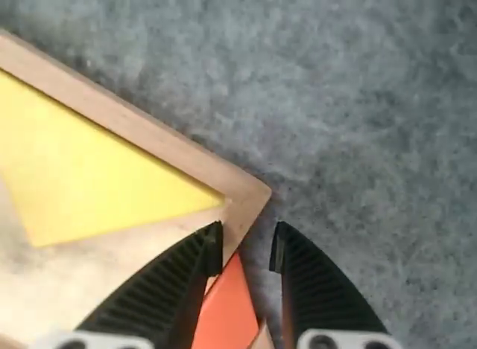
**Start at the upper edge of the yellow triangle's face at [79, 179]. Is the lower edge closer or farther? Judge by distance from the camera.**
farther

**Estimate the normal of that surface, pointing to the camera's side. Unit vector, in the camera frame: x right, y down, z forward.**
(-0.02, 0.30, -0.95)

